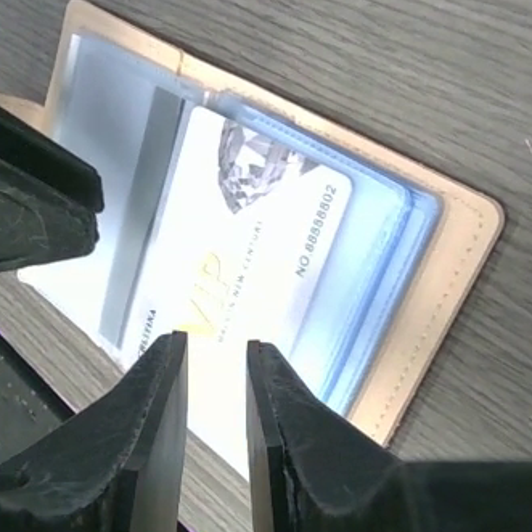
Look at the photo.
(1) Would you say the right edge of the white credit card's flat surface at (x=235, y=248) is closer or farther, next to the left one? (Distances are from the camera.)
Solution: closer
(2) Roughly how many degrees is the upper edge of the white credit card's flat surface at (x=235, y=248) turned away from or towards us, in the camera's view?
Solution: 5° towards
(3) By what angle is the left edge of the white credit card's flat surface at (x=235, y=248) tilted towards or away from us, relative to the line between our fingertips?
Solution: 41° away
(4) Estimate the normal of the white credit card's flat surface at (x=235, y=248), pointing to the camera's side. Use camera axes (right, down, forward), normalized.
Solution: x=-0.61, y=0.08, z=-0.79
